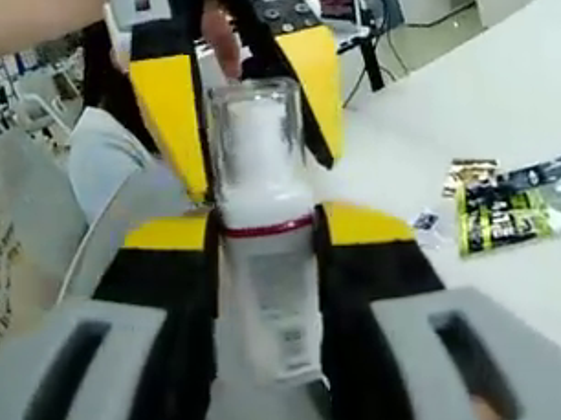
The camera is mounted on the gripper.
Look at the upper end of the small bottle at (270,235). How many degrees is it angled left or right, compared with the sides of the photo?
Left by 7°
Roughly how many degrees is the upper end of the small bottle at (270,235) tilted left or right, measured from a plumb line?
Right by 16°
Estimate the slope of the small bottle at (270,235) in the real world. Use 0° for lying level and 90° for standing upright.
73°
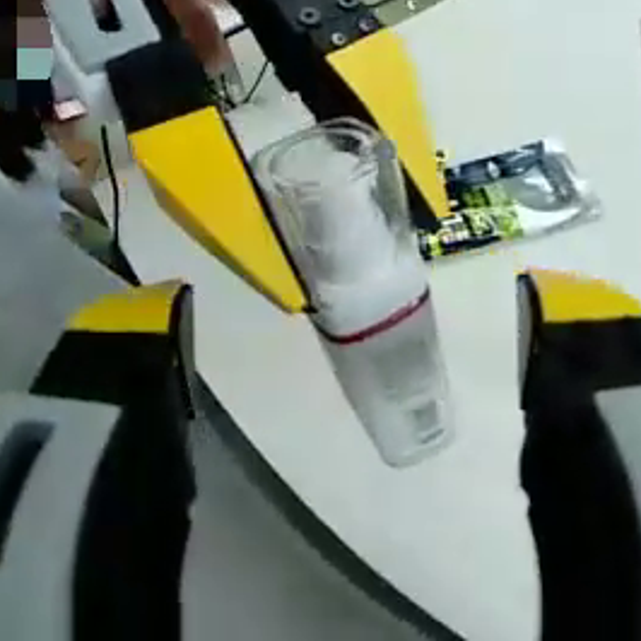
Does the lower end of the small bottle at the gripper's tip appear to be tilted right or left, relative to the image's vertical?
Right
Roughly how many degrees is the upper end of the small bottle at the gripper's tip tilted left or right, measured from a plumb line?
Right by 3°
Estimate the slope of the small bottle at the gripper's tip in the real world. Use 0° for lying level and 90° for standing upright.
86°
